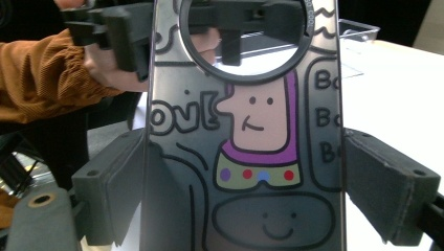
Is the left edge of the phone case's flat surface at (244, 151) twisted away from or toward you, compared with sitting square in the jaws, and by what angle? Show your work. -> Normal (right, down, forward): [-0.06, -0.07, -1.00]
Line between the fingertips: [1.00, 0.01, 0.01]
Result: 4 degrees away from me
